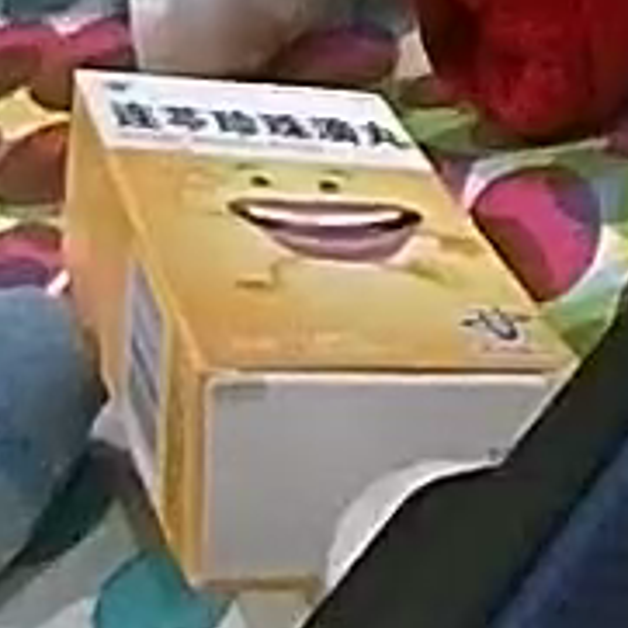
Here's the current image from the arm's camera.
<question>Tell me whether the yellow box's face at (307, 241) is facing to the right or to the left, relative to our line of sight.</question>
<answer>right</answer>
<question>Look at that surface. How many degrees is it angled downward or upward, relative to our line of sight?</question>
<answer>65 deg up</answer>
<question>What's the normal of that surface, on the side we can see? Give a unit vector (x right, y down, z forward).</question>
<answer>(0.14, -0.88, -0.45)</answer>
